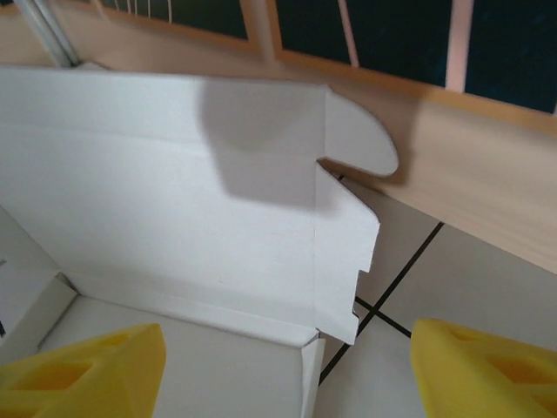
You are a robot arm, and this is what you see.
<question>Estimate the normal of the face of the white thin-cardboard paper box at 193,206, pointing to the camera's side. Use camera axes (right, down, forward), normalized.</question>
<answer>[-0.29, 0.68, -0.67]</answer>
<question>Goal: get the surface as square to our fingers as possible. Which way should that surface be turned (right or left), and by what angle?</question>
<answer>turn it right by 18 degrees</answer>
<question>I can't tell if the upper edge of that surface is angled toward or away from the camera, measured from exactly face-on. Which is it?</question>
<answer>toward</answer>
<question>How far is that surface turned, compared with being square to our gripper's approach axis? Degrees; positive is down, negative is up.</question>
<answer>19</answer>
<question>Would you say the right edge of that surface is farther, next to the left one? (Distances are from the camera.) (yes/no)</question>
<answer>no</answer>
